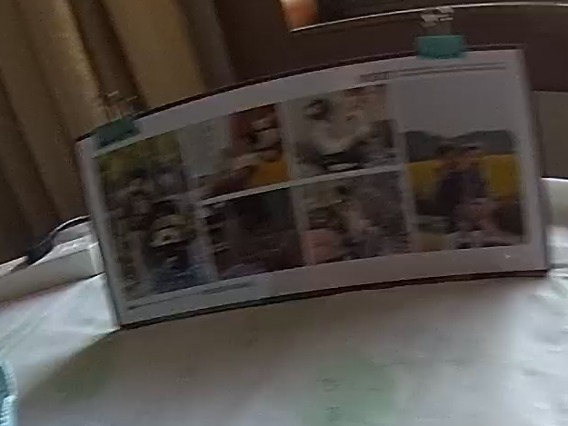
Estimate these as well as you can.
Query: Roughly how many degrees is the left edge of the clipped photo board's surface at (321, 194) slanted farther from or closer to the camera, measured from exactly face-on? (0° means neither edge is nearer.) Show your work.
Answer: Normal (right, down, forward): (-0.24, 0.06, -0.97)
Result: farther by 10 deg
